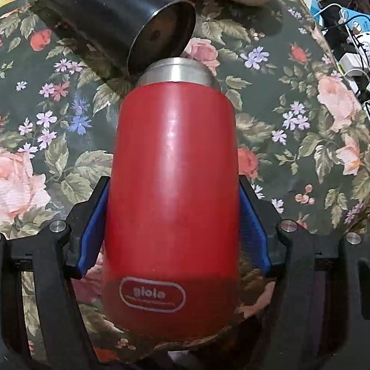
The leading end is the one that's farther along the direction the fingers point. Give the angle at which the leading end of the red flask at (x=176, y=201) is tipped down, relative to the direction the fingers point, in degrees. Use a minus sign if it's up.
-46
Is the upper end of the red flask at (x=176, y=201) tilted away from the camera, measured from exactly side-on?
Yes.
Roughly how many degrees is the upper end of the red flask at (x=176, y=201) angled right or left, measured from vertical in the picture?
Right by 1°.
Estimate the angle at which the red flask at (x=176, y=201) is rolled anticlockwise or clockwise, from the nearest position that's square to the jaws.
Clockwise by 2°.
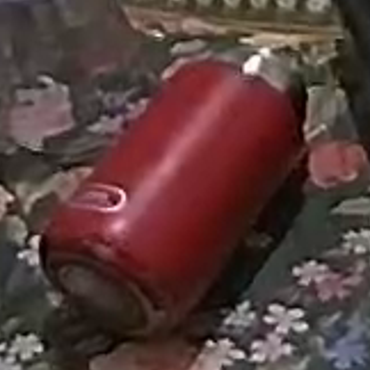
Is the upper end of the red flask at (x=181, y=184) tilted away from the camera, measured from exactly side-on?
Yes.
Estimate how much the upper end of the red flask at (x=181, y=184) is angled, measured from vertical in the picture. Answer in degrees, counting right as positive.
36
